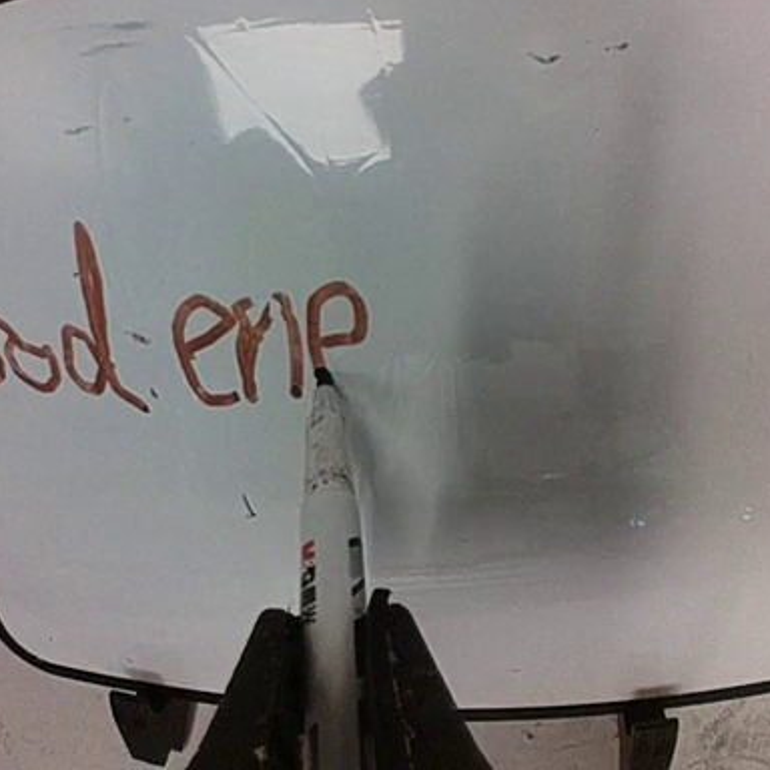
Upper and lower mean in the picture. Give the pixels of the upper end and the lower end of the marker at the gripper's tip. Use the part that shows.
(326, 369) and (335, 769)
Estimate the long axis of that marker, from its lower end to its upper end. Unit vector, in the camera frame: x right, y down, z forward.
(-0.08, -0.50, 0.86)
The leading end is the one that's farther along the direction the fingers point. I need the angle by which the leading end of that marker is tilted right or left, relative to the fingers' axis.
left by 1 deg
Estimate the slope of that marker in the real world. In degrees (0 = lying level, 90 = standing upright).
29 deg
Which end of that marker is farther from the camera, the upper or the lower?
upper
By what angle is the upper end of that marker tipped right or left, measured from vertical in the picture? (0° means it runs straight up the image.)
left by 1 deg
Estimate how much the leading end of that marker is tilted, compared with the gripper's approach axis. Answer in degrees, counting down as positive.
4
